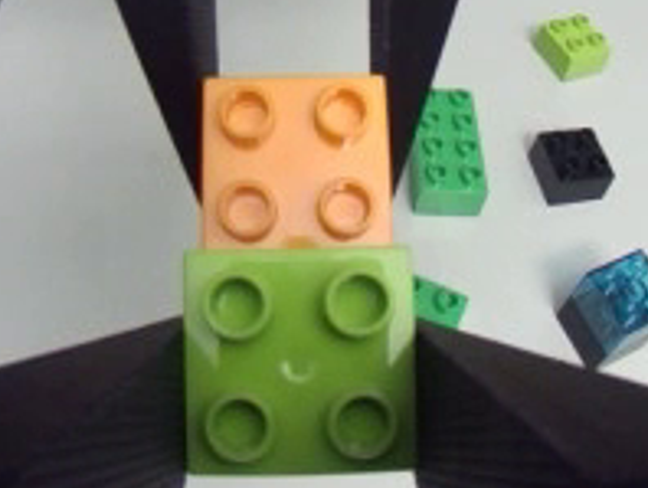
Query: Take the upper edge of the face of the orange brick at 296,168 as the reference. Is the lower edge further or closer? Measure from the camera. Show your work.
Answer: Normal (right, down, forward): (0.07, -0.13, -0.99)
Result: Closer.
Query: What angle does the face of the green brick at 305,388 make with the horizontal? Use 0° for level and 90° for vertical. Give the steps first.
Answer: Normal (right, down, forward): (0.02, -0.06, -1.00)
Up: (0.08, -0.53, -0.84)
Result: 29°.
